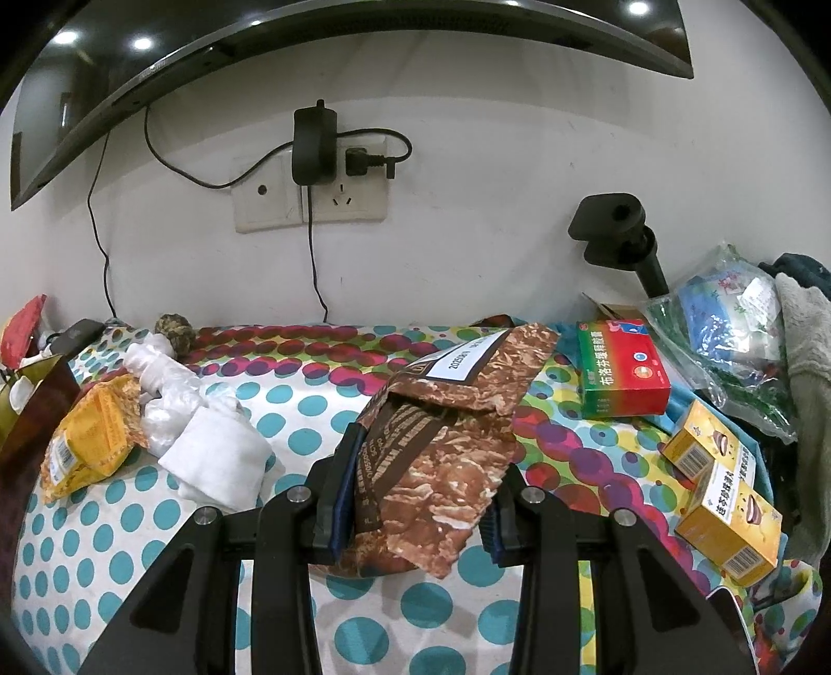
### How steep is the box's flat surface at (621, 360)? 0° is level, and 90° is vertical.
15°

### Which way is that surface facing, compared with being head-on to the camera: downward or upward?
Upward

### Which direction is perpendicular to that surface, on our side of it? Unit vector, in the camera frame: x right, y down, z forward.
(-0.26, -0.85, -0.46)

